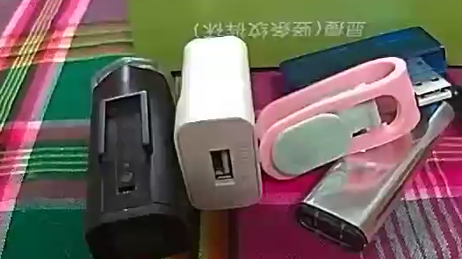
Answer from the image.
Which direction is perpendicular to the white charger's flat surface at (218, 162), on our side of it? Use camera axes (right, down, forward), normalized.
x=0.09, y=0.60, z=-0.79
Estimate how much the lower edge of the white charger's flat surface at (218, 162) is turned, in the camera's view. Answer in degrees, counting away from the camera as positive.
41
